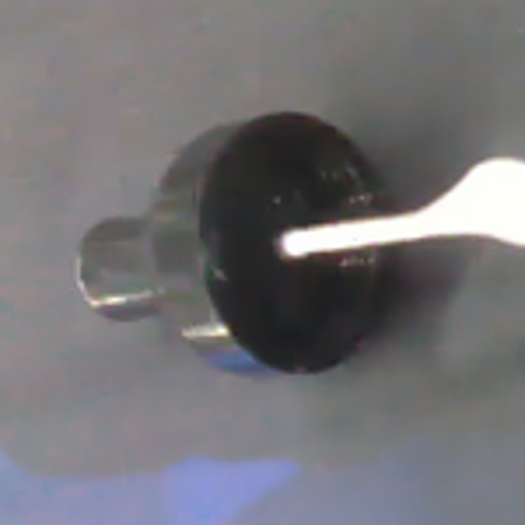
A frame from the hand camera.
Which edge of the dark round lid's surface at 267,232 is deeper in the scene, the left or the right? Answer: Right
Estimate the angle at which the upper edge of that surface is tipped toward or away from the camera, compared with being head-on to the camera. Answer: 5° away
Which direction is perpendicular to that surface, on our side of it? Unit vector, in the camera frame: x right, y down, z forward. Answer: [0.75, -0.05, -0.66]
